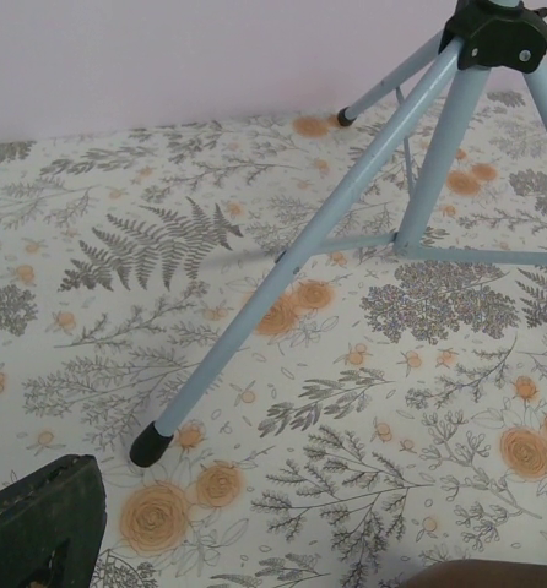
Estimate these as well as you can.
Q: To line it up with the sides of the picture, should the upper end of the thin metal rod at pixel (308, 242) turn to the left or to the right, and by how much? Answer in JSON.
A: {"turn": "left", "degrees": 38}
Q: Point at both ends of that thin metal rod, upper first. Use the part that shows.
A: (465, 43) and (158, 433)
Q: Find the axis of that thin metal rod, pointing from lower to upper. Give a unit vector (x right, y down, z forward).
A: [0.60, -0.77, -0.22]
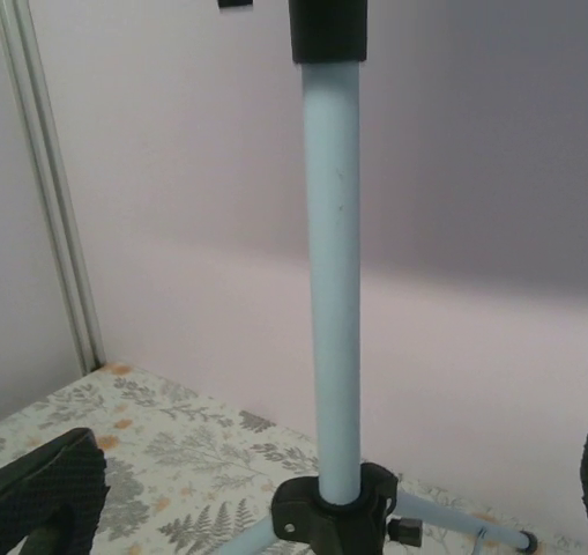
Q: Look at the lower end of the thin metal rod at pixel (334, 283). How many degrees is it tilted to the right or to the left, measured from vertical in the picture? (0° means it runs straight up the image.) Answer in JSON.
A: {"direction": "right", "degrees": 2}
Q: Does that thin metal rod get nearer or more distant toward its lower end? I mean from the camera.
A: More distant
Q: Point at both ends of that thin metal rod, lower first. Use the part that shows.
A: (341, 504) and (327, 63)
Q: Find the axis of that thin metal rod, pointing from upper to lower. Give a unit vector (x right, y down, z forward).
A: [0.06, 0.92, 0.39]
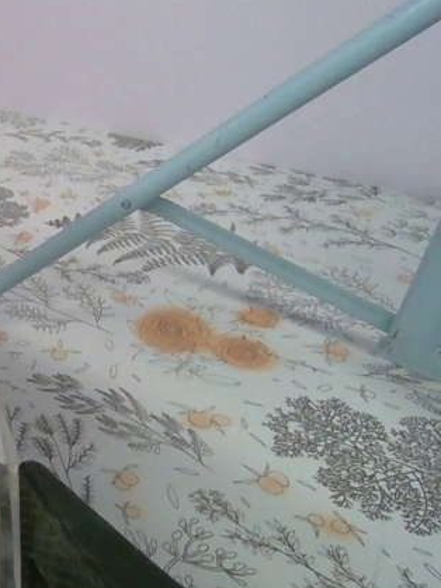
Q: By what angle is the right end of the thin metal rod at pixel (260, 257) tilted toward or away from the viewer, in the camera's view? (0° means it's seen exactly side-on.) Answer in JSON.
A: {"direction": "away", "degrees": 17}
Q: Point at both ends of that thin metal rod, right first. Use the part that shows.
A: (392, 324) and (150, 200)
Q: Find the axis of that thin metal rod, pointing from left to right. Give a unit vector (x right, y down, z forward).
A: [0.82, 0.51, 0.27]
